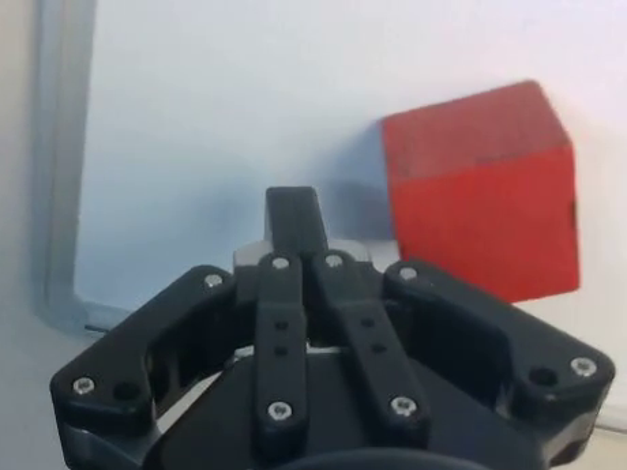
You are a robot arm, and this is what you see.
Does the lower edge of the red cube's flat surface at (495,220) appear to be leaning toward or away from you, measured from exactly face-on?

Away.

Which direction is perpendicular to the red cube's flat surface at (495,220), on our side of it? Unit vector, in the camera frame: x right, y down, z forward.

(0.00, 0.46, -0.89)

